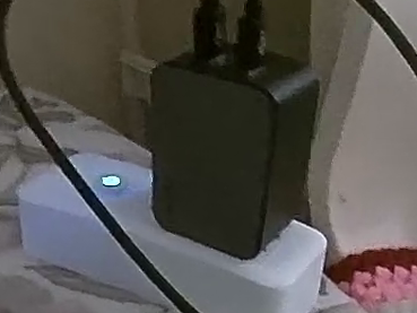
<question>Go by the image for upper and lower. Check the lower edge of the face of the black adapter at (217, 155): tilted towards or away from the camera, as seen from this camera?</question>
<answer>away</answer>
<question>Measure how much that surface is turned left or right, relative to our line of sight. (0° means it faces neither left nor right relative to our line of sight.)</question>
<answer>28° left</answer>
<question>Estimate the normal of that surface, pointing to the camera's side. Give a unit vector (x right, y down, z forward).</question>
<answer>(-0.44, 0.37, -0.82)</answer>
